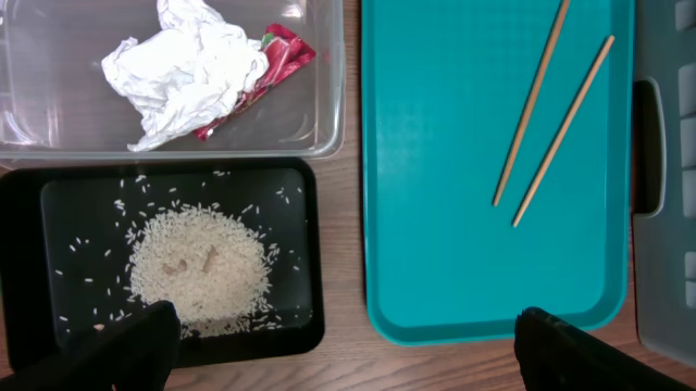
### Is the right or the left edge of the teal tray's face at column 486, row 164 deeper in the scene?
Right.

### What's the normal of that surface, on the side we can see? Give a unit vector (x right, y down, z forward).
(0.12, 0.06, -0.99)

